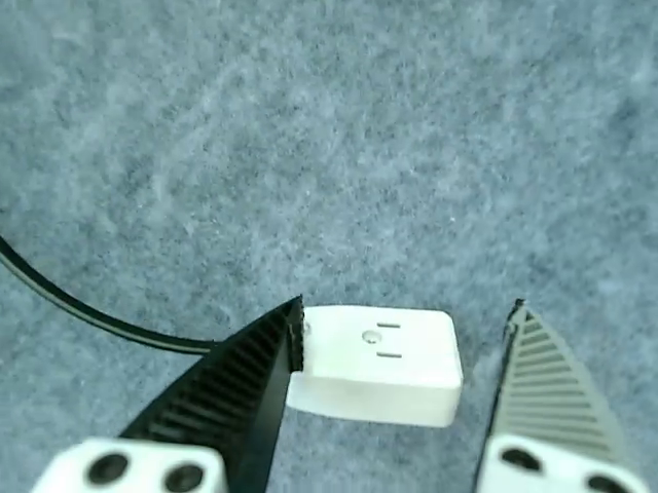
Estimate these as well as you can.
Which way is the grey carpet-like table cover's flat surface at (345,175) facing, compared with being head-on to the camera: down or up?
Down.
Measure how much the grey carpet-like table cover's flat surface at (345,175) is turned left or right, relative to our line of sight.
0°.
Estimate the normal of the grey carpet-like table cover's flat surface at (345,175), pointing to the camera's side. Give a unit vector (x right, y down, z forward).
(-0.04, 0.35, -0.94)
